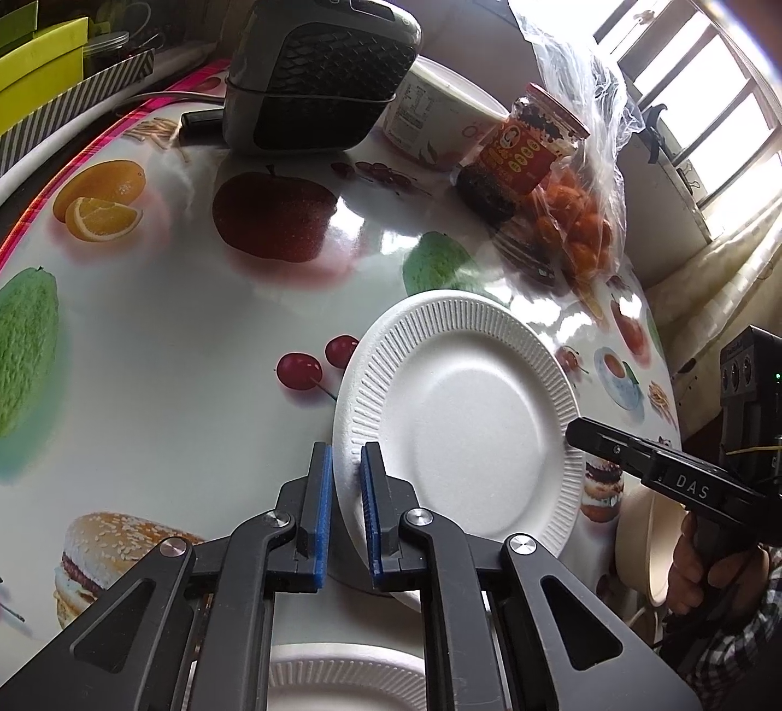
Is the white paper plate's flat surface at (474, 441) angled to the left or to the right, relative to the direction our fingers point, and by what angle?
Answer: Right by 20 degrees.
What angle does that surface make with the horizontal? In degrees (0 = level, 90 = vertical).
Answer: 4 degrees.
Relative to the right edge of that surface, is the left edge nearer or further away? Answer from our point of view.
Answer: Nearer.
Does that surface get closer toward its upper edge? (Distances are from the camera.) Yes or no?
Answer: No.
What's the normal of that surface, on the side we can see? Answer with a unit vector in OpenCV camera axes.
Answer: (0.43, -0.33, -0.84)
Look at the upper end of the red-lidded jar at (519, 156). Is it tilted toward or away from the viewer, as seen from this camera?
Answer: Toward.
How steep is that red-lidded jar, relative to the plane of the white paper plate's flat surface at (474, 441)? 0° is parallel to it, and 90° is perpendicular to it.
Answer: 85 degrees.
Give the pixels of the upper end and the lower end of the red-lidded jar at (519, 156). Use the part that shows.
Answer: (565, 106) and (472, 208)
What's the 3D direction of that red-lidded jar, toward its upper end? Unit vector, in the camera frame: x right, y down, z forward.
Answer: (0.47, -0.39, -0.79)
